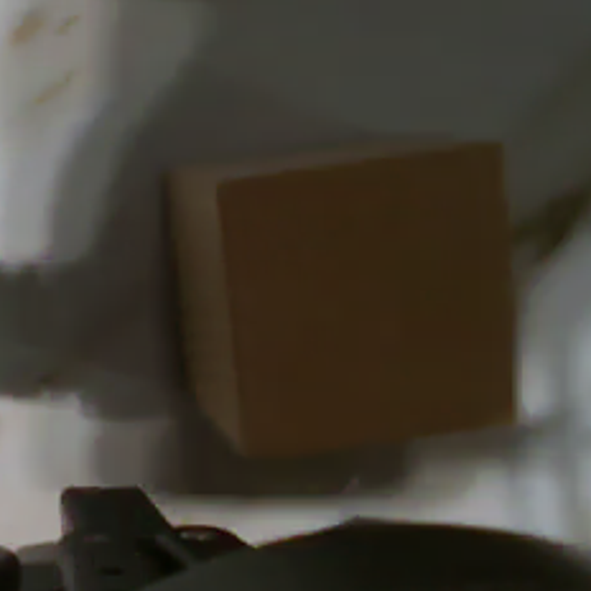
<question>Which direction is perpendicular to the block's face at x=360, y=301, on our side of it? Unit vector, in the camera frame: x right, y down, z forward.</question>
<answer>x=0.28, y=0.16, z=-0.95</answer>
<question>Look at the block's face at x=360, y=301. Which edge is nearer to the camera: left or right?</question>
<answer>left</answer>
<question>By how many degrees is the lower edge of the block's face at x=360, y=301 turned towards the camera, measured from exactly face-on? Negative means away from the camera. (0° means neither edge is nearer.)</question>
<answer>-10</answer>
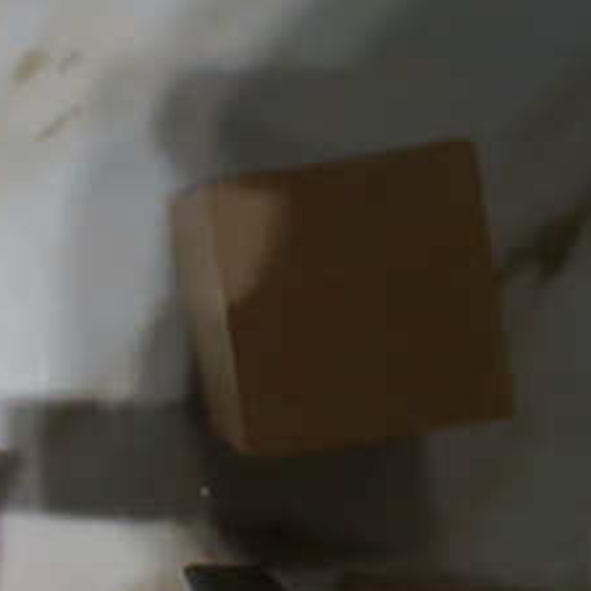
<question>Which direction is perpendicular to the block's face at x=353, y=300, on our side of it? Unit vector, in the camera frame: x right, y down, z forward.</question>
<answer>x=0.22, y=0.00, z=-0.98</answer>
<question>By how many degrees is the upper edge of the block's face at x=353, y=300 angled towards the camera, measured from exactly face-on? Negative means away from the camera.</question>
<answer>0</answer>
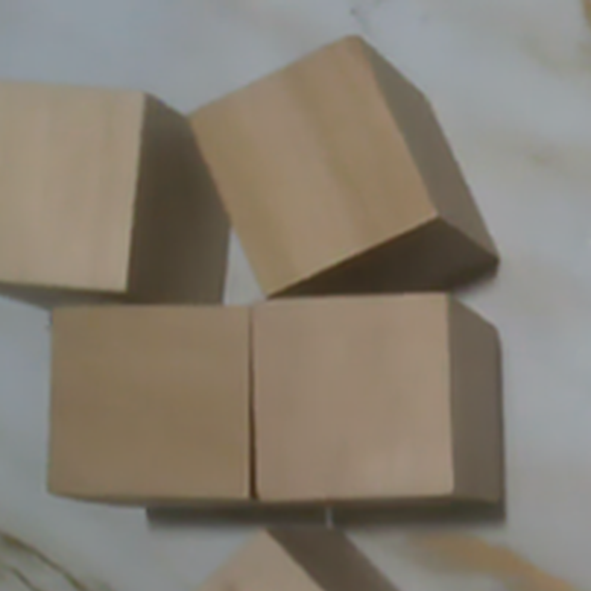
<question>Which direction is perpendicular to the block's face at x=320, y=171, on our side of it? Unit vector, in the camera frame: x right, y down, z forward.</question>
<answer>x=-0.41, y=-0.19, z=-0.89</answer>
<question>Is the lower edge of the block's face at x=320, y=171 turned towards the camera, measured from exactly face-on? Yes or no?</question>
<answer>yes</answer>
